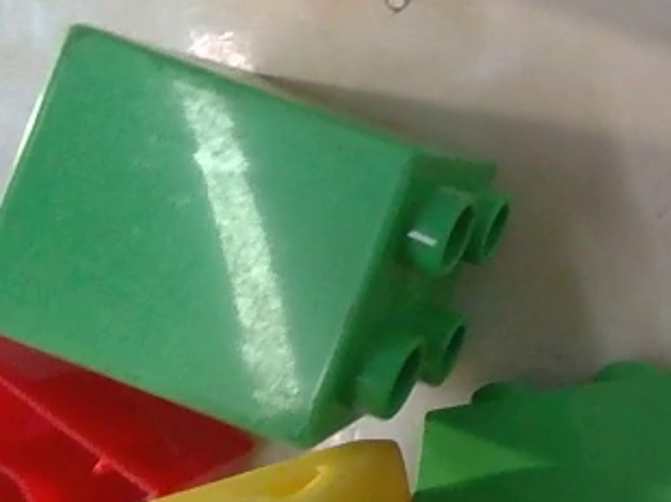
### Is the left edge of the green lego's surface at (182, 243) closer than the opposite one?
No

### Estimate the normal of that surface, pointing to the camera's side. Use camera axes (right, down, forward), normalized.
[-0.41, 0.04, -0.91]

